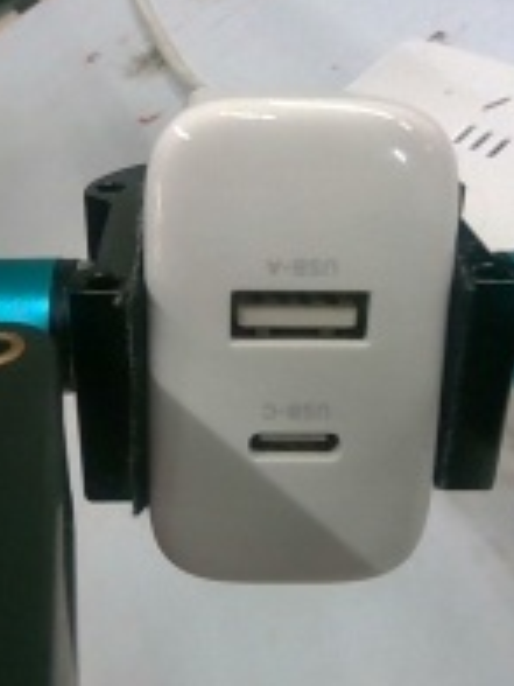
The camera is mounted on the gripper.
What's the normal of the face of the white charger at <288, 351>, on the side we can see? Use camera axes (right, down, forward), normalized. [0.03, 0.30, -0.95]
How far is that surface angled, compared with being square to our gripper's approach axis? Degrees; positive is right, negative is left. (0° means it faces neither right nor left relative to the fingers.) -3
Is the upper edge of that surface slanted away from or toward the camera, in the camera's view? Toward the camera
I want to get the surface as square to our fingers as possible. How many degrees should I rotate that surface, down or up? Turn it down by 6°
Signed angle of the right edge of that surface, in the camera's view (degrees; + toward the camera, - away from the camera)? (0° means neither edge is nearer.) -4
